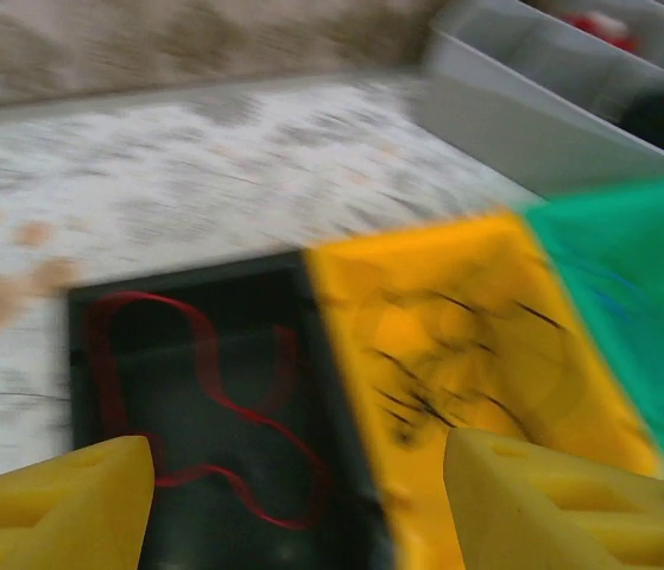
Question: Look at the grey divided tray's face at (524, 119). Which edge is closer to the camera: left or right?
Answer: Right

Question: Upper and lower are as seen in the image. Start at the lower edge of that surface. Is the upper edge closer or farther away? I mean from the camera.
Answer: Closer

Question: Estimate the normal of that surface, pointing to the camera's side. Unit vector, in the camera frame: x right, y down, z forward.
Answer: (-0.59, 0.70, -0.40)

